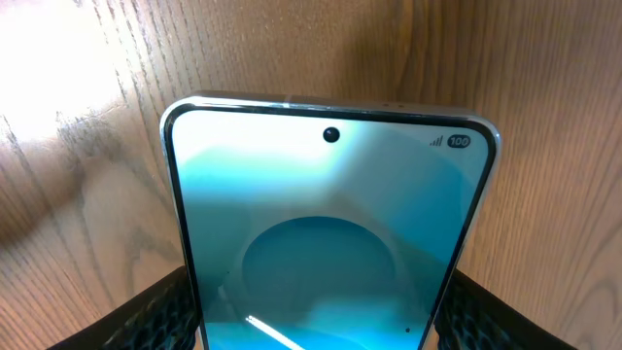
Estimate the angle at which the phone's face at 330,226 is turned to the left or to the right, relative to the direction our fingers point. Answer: 1 degree to the left
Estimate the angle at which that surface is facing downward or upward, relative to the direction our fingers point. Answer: 2 degrees downward
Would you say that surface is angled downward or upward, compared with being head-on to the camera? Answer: downward
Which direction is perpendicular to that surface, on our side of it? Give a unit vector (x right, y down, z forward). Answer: (-0.03, 0.46, -0.89)
